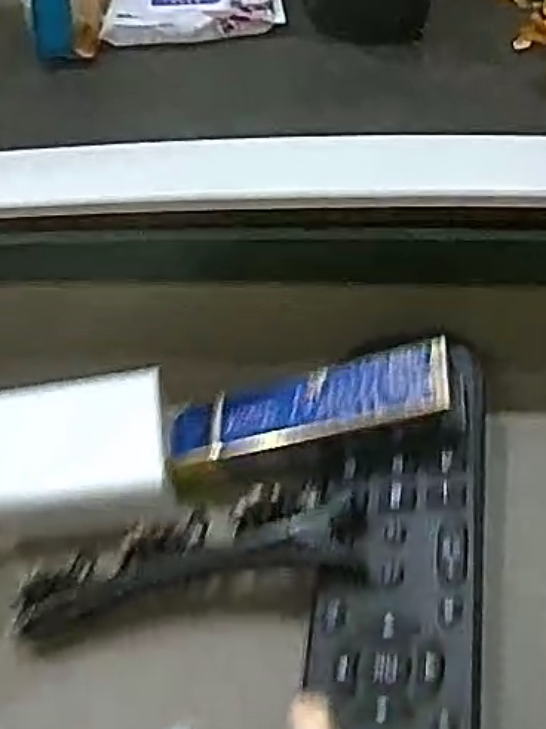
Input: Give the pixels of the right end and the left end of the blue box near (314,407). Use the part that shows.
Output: (463,367) and (165,444)
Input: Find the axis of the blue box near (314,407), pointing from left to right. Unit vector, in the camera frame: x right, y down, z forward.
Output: (0.92, -0.25, -0.31)
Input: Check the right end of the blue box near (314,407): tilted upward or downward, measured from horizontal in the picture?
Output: Up
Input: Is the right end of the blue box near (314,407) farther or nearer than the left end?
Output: Nearer
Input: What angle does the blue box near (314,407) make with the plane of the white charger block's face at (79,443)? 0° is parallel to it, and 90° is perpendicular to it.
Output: 19 degrees
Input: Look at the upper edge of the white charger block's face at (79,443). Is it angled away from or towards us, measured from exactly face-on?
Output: Away
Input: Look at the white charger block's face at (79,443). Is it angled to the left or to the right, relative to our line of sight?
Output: Left
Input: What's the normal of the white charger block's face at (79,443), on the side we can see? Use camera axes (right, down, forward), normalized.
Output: (-0.08, -0.57, -0.82)
